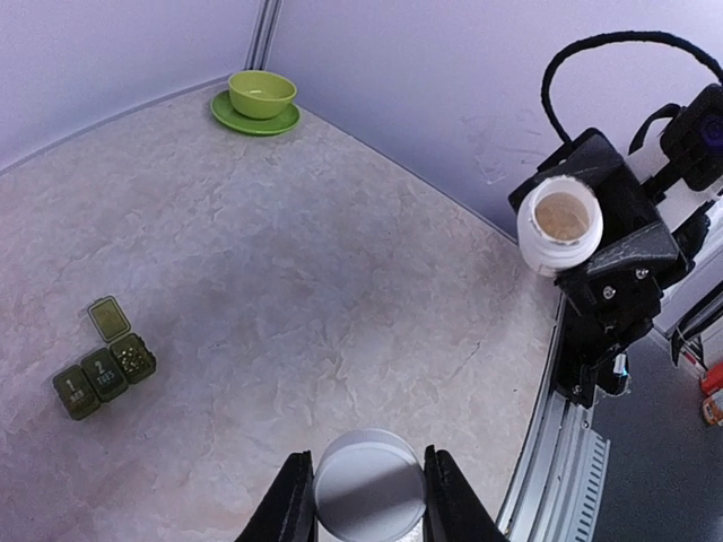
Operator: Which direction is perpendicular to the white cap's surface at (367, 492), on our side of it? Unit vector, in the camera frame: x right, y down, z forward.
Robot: [0.01, -0.25, -0.97]
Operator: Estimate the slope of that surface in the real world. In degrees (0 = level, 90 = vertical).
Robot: 32°
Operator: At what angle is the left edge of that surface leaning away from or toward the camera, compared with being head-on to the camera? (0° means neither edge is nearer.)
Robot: Toward by 2°
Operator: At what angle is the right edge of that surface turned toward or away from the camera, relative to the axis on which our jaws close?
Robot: Away by 2°
